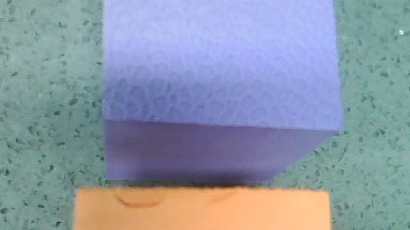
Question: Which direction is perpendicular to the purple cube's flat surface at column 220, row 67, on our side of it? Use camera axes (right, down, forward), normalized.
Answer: [0.18, -0.37, -0.91]

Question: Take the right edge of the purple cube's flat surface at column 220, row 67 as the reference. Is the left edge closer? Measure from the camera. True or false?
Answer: True.

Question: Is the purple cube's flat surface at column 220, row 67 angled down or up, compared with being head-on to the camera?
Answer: Up.

